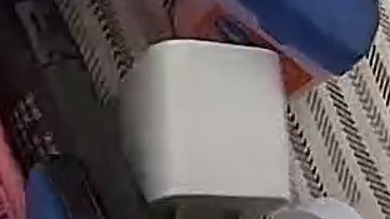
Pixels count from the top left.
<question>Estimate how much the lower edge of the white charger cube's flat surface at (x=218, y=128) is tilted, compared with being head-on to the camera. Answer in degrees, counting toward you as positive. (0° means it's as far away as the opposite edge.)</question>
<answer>19</answer>
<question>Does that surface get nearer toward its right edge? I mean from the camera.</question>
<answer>No.</answer>
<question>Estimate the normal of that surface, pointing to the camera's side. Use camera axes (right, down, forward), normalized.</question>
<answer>[0.40, -0.31, -0.86]</answer>
